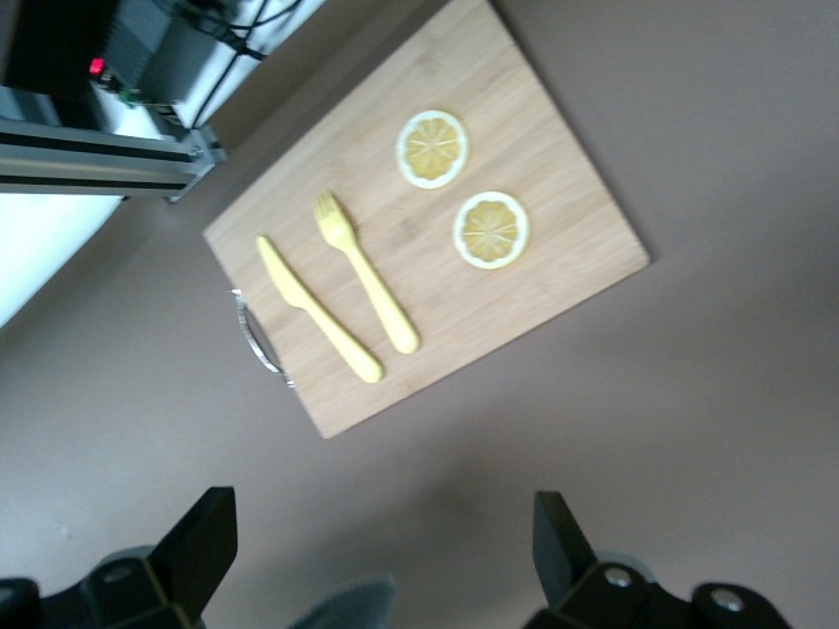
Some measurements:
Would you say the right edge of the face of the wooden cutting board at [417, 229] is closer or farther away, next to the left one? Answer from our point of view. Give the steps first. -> Normal (right, down, forward): [-0.36, 0.17, -0.92]
Result: closer
